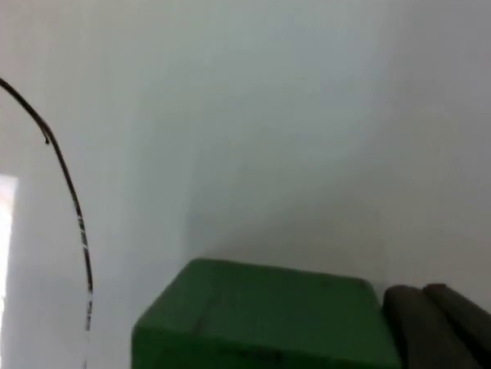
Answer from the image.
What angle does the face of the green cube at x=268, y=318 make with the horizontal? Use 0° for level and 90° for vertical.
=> 89 degrees
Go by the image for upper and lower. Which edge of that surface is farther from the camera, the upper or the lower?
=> The upper edge
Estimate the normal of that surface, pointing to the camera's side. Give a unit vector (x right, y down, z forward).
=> (0.05, -0.99, -0.12)
